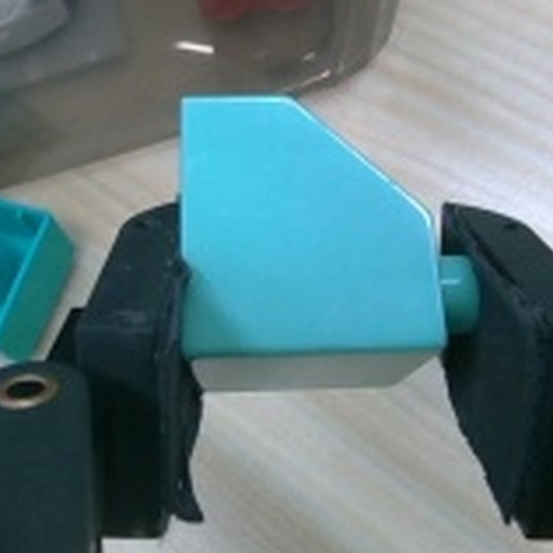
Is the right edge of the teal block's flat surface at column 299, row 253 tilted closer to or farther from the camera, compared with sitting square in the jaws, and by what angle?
0°.

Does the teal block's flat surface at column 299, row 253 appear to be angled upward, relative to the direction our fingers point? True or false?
True.

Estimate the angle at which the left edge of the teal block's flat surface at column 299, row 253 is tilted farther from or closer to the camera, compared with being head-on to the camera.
4° closer.

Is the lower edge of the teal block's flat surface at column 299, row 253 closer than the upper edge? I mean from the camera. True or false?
True.

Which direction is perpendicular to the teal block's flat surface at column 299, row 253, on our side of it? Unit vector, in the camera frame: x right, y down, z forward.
[0.03, -0.32, -0.95]

